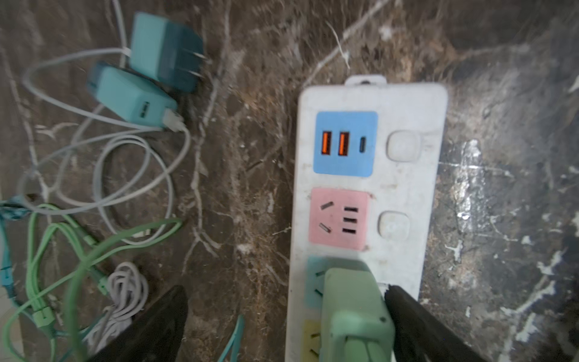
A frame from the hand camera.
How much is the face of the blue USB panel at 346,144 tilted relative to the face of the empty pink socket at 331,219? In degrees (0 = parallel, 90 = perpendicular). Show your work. Normal (right, down, forward): x=-0.25, y=0.13, z=-0.96
Other normal: x=-0.25, y=0.13, z=-0.96
Result: 0°.
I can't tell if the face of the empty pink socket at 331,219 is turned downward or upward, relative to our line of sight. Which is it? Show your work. Normal (right, down, forward): x=-0.25, y=0.13, z=-0.96
Result: Downward.
